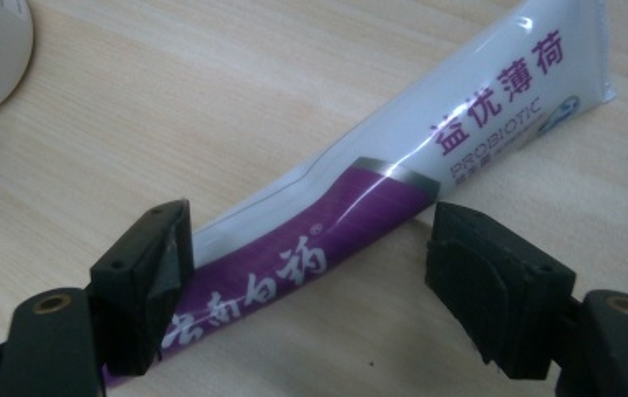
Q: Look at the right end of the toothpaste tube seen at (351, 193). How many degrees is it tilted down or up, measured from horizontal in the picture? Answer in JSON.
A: {"direction": "up", "degrees": 35}
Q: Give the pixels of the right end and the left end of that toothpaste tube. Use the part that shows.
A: (611, 12) and (151, 332)
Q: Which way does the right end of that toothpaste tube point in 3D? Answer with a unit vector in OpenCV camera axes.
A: [0.81, -0.58, -0.09]
